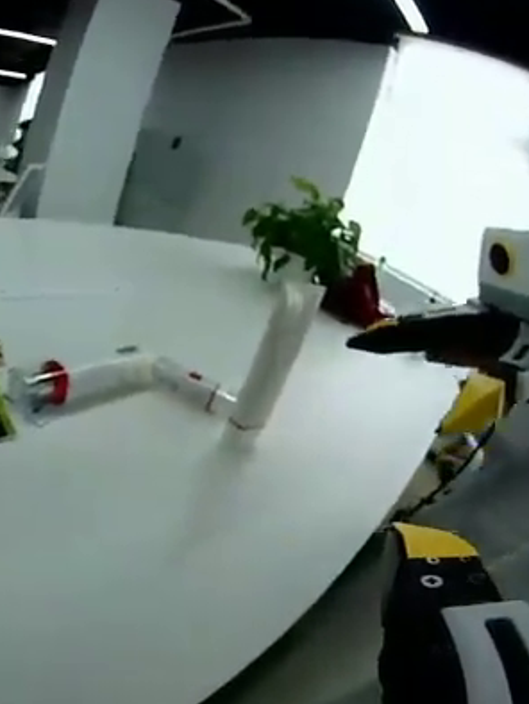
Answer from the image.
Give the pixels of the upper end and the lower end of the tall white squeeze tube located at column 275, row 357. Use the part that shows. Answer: column 305, row 279 and column 243, row 433
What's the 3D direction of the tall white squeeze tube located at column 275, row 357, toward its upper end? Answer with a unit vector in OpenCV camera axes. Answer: (0.35, -0.87, -0.35)
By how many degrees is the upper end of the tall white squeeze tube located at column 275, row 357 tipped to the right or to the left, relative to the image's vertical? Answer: 22° to the right
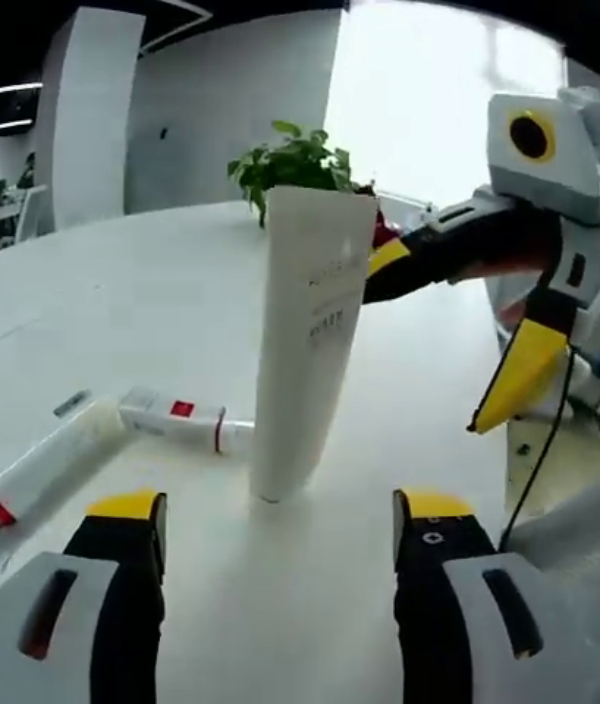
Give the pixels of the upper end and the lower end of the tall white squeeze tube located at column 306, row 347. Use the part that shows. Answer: column 331, row 190 and column 277, row 503
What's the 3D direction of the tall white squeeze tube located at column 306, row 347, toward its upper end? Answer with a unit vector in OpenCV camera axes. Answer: (0.14, -0.85, -0.51)
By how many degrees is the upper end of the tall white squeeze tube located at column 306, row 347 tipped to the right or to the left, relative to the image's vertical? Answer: 10° to the right
